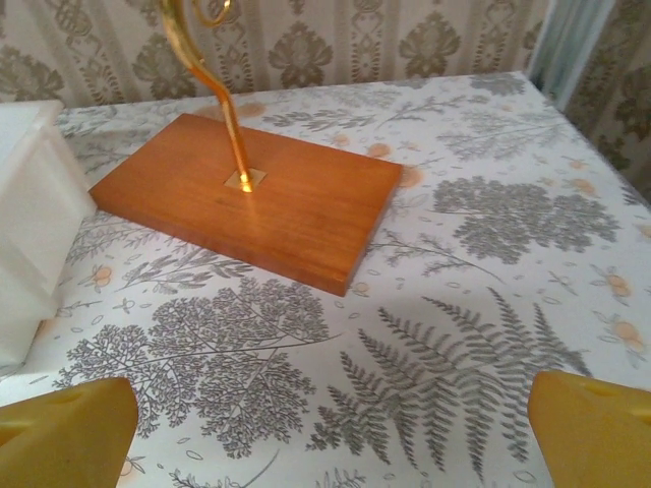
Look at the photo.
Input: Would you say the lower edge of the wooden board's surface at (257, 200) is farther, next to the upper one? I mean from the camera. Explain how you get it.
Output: Normal (right, down, forward): x=-0.03, y=-0.64, z=-0.77
Result: no
